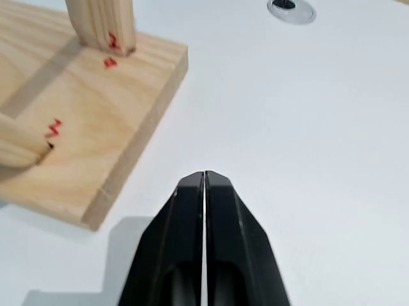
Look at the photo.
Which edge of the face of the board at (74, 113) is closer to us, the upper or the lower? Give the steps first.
Normal (right, down, forward): [0.08, -0.49, -0.87]
Result: lower
